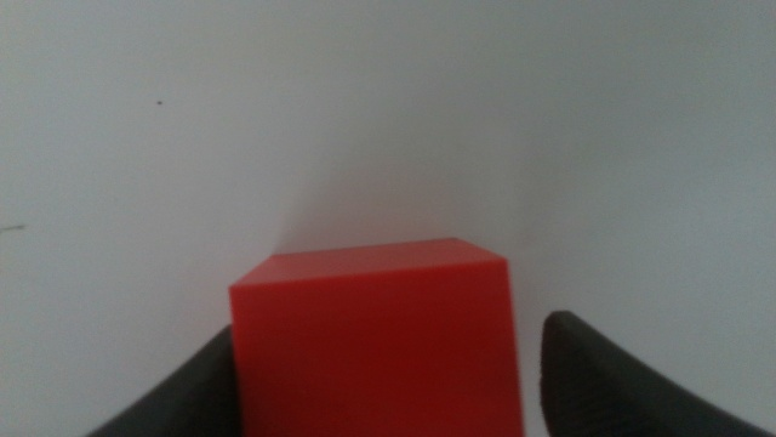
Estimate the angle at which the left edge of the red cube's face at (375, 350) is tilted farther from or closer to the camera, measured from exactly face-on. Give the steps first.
Normal (right, down, forward): (0.08, 0.05, -1.00)
Result: 3 degrees closer

